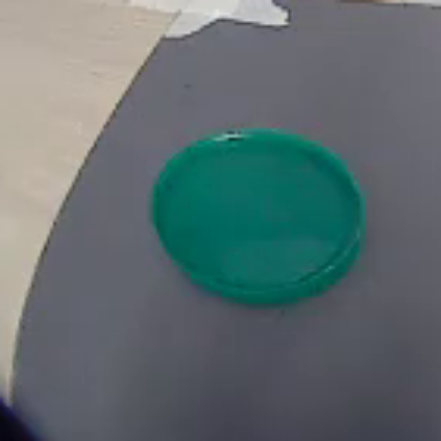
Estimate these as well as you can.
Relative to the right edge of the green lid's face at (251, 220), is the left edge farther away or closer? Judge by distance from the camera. Farther away.
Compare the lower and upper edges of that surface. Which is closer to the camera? Lower.
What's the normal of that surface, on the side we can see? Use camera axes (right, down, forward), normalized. [-0.25, -0.69, -0.68]
